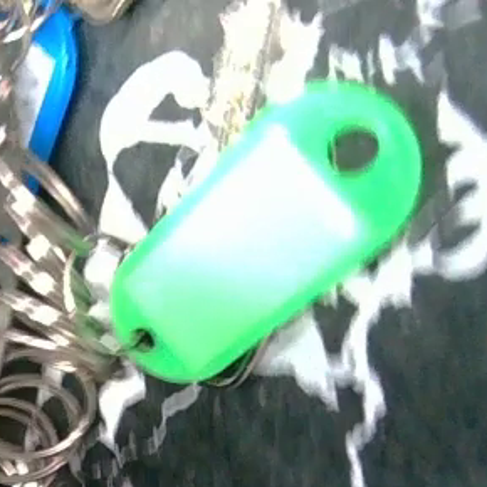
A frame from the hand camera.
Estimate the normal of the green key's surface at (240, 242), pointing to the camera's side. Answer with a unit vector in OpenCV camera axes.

x=-0.39, y=0.18, z=-0.90

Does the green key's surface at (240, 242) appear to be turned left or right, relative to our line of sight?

Left.

